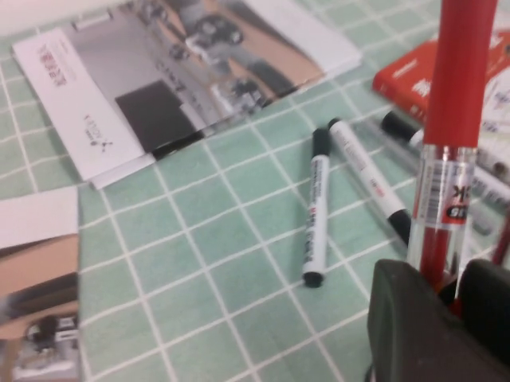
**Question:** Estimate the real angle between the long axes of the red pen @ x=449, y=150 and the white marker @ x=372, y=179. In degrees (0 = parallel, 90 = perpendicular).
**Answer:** 55 deg

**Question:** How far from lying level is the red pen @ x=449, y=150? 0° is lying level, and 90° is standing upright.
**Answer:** 48 deg

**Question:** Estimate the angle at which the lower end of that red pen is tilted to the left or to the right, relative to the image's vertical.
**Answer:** left by 9 deg

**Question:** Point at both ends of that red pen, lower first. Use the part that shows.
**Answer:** x=427, y=288 and x=472, y=0

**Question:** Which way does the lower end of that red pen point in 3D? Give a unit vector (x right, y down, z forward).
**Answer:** (-0.06, 0.98, 0.21)

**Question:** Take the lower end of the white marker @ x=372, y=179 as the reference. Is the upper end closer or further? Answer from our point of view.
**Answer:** further

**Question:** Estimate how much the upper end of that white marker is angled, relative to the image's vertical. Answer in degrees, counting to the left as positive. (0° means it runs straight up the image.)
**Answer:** 35

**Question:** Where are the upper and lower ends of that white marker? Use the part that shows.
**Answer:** x=331, y=120 and x=414, y=240

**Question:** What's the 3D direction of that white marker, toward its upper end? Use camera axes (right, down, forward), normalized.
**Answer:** (-0.35, -0.73, 0.58)

